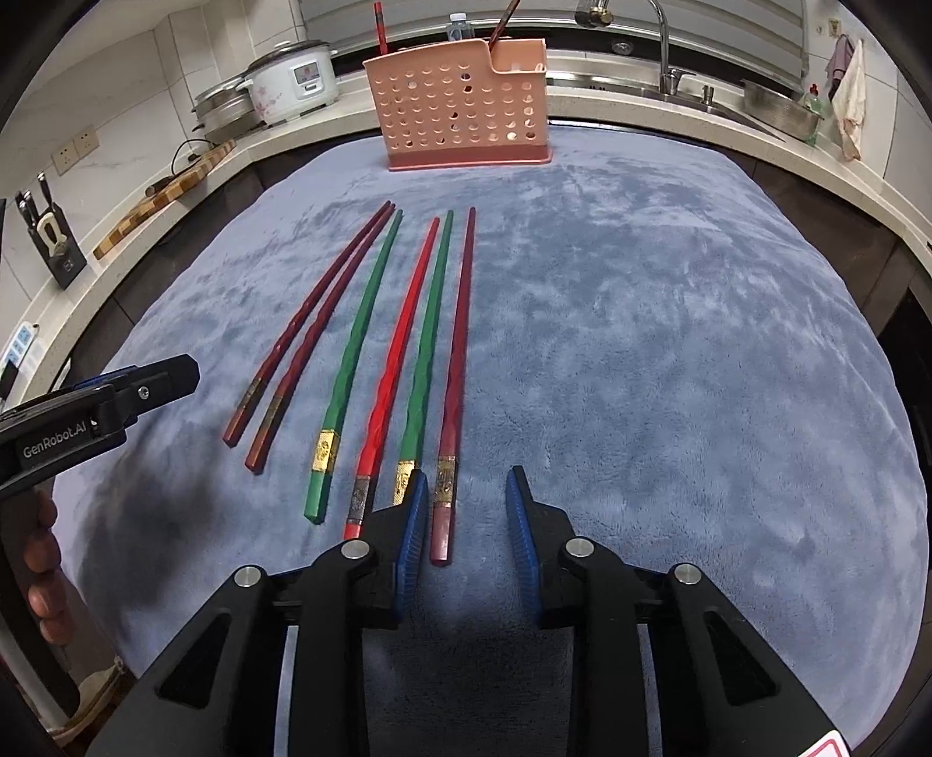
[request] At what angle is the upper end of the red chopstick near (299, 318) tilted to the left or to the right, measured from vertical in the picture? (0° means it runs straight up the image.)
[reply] right by 33 deg
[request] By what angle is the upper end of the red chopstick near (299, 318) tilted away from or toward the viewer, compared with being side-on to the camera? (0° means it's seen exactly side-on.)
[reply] away by 39 deg
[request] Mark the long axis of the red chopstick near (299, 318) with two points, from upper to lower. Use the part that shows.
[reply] (389, 201) and (227, 445)
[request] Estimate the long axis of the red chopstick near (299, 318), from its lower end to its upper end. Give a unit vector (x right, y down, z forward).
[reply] [0.22, -0.79, 0.57]
